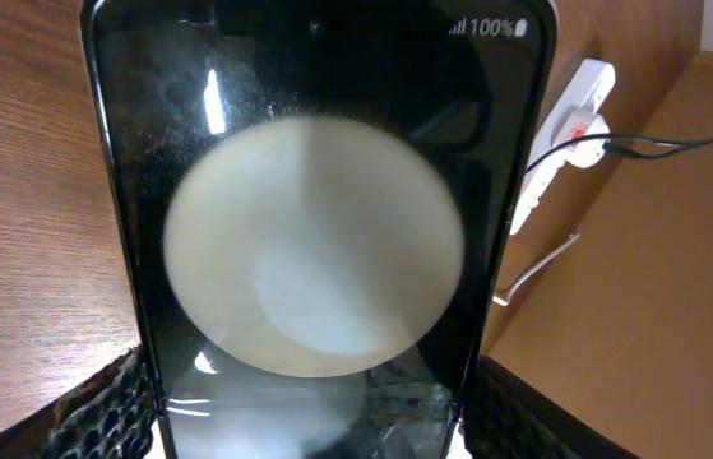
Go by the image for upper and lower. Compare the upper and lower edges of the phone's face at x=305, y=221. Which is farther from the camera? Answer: Lower
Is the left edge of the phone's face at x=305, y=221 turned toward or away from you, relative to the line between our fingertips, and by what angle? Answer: 1 deg toward
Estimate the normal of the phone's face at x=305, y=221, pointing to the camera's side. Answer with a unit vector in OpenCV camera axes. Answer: (0.11, 0.35, -0.93)
